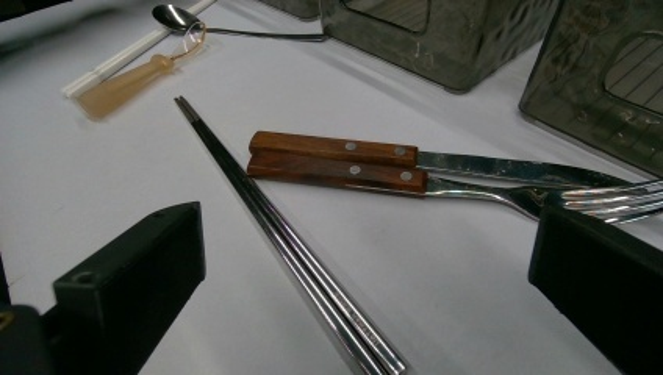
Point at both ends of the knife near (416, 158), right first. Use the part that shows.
(627, 184) and (250, 139)
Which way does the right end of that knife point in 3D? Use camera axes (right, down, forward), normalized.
x=0.98, y=0.14, z=-0.17
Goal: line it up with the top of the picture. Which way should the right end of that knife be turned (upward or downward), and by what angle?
Turn it 7° up
